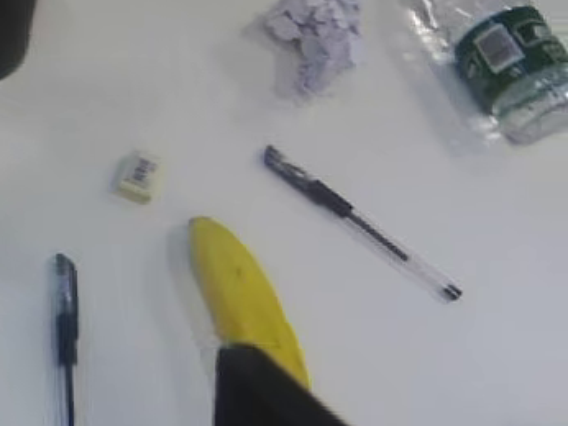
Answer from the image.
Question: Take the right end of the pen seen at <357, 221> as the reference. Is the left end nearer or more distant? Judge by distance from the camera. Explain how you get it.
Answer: Ends: left <264, 151>; right <458, 298>
Axis, right to left (right, down, forward): (-0.77, -0.63, -0.08)
Result: nearer

